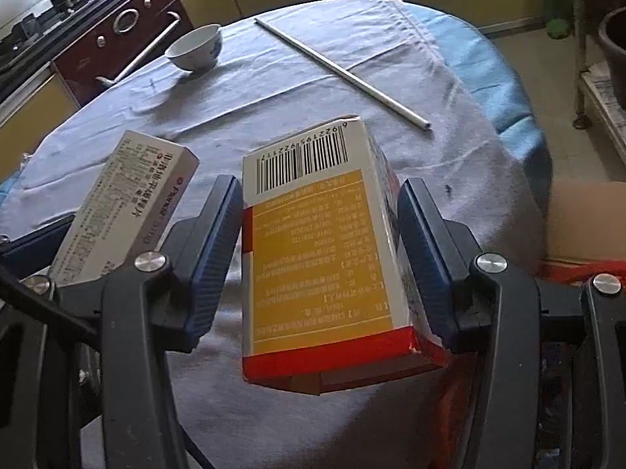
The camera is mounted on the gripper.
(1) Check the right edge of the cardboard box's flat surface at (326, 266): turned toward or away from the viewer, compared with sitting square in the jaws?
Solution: toward
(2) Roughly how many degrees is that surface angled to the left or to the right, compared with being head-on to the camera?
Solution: left by 24 degrees
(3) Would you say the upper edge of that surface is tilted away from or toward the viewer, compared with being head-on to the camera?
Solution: away
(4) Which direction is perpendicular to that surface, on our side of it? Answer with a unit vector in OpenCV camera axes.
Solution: x=-0.40, y=-0.43, z=-0.81
